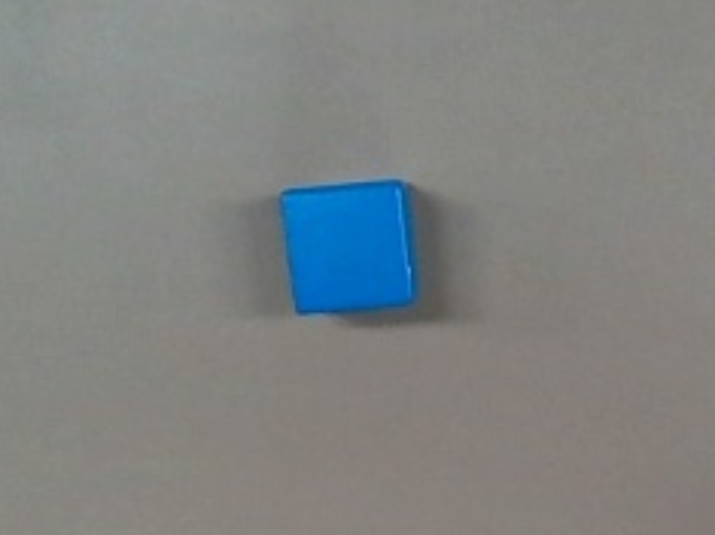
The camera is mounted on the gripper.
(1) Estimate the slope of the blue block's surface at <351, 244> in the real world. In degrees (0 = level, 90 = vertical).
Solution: 2°
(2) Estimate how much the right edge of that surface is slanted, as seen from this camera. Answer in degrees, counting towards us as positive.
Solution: 7
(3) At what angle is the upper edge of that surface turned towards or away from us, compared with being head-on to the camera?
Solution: 4° towards
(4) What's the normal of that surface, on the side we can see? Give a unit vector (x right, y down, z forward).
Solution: x=-0.12, y=0.09, z=-0.99
